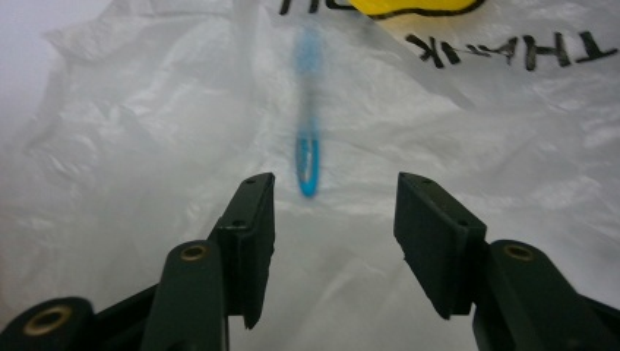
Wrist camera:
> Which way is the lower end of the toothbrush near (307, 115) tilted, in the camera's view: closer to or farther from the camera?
closer
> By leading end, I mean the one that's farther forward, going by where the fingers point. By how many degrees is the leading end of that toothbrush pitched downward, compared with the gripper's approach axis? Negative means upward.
-45
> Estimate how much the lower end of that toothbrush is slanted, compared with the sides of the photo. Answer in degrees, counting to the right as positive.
0
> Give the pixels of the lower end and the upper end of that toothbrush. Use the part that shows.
(307, 196) and (308, 26)
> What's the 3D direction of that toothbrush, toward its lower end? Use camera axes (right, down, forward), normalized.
(0.00, 0.89, -0.46)
